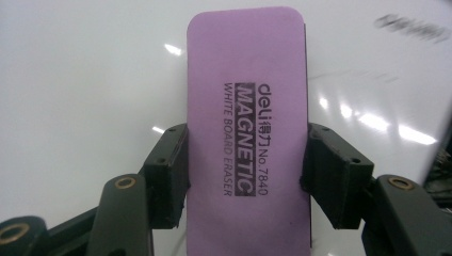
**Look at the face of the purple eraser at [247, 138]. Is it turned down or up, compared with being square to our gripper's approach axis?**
Up.

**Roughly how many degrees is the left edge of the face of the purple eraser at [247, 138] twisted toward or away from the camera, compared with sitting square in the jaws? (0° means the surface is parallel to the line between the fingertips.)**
Away by 8 deg.

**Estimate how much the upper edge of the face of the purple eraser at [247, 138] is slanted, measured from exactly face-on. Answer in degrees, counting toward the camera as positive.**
5

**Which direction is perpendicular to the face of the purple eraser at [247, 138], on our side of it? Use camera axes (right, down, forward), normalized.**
(-0.13, 0.04, -0.99)

